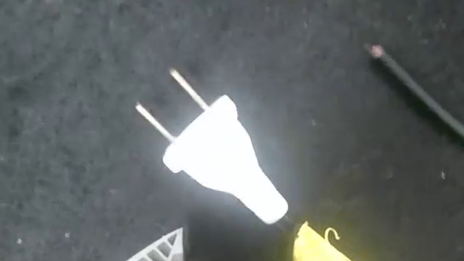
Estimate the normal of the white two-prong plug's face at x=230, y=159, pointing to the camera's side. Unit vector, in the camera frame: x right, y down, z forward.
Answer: [0.05, 0.21, -0.98]
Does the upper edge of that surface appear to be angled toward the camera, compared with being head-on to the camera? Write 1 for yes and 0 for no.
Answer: 1
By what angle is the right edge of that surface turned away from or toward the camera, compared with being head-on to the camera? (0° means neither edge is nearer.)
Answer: 3 degrees away
